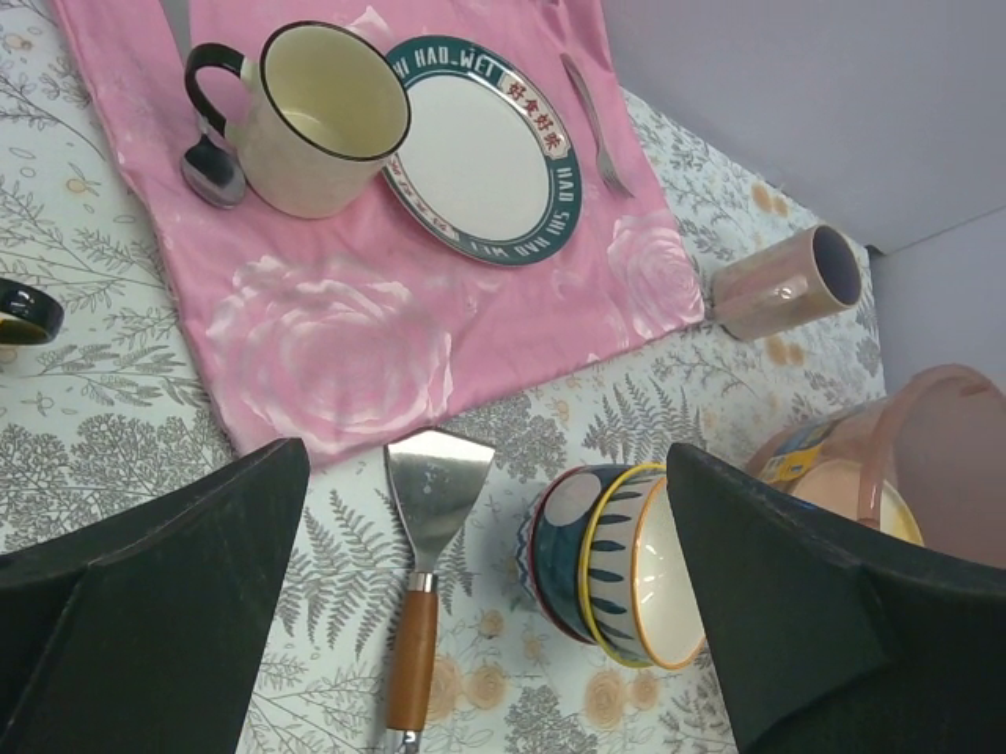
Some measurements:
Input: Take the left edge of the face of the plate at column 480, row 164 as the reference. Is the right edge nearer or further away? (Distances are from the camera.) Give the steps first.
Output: Normal (right, down, forward): x=0.54, y=-0.23, z=-0.81
Result: Further away.
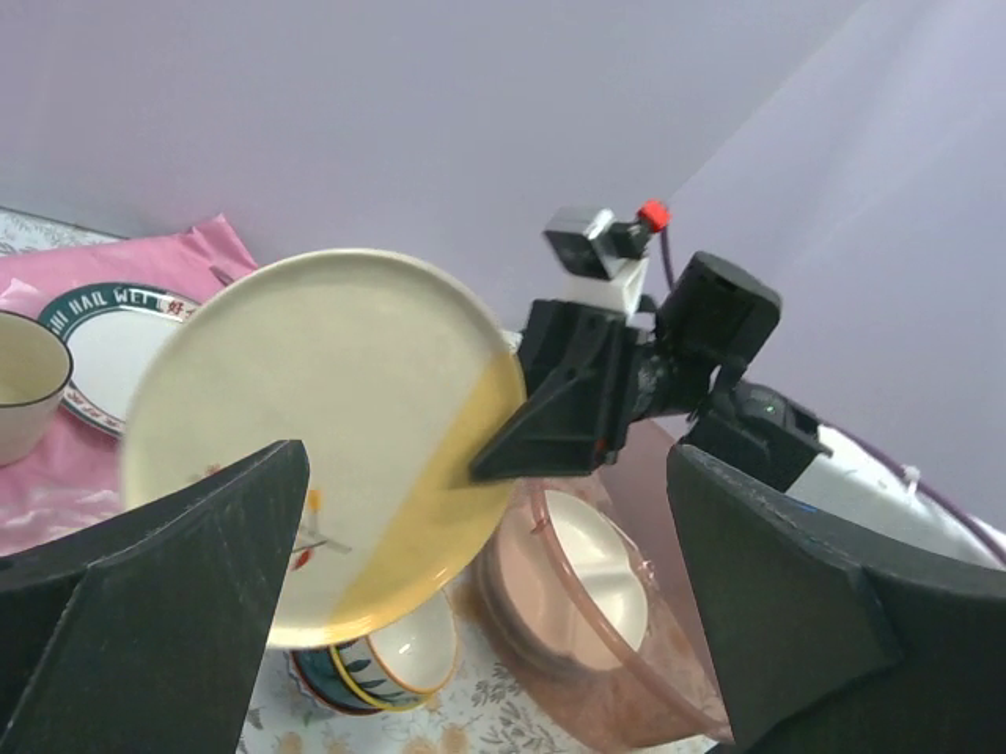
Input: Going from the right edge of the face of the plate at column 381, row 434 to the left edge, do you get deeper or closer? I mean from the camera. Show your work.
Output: Normal (right, down, forward): x=0.43, y=0.26, z=-0.86
Result: Closer.
